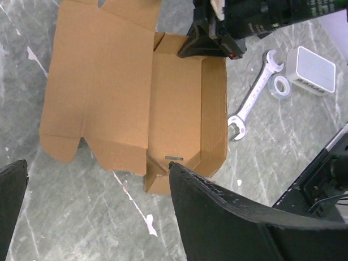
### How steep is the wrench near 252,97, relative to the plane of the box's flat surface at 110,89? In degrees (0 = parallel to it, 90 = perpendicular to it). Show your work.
Ends: lower 228,138; upper 280,50
Axis, upper to lower (right, down, forward): (-0.49, 0.72, -0.48)
Other normal: (0.53, -0.19, -0.83)
Result: 0 deg

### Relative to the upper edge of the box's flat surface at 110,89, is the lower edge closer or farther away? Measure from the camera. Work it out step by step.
Normal (right, down, forward): (0.53, -0.19, -0.83)
Result: closer

